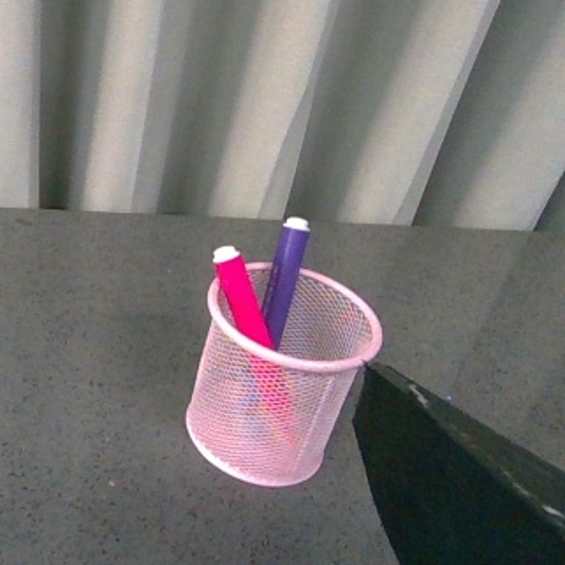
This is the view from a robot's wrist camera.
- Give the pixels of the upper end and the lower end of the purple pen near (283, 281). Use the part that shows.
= (298, 217) and (268, 345)
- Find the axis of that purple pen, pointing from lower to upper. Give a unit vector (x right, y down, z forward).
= (0.20, -0.90, -0.38)
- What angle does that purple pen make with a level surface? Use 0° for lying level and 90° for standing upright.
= 82 degrees.
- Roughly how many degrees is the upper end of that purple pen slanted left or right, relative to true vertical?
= Left by 3 degrees.
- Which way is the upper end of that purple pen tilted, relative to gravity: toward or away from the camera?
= Away.
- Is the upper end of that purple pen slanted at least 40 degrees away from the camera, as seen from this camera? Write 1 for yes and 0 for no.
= 0
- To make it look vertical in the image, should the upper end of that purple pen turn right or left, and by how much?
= Turn it left by 13 degrees.
